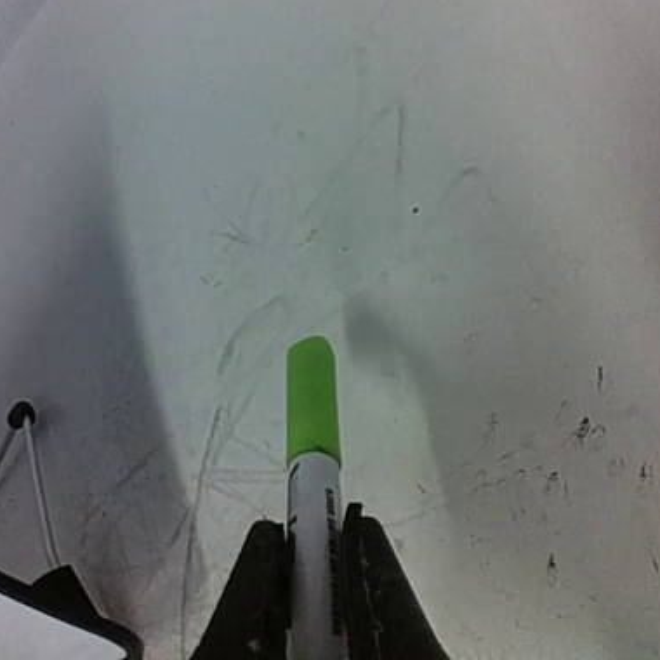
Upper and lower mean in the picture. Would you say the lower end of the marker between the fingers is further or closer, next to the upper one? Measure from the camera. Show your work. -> Ends: lower (316, 659); upper (312, 337)
Axis, upper to lower (right, down, forward): (0.03, 0.50, -0.86)
Result: Closer
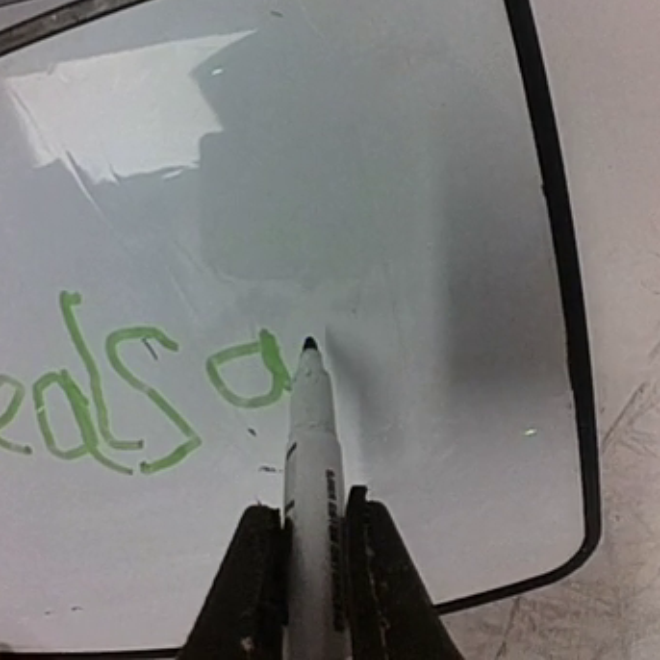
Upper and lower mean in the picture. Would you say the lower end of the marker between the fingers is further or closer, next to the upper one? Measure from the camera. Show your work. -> Ends: lower (316, 659); upper (314, 337)
Axis, upper to lower (right, down, forward): (0.03, 0.32, -0.95)
Result: Closer
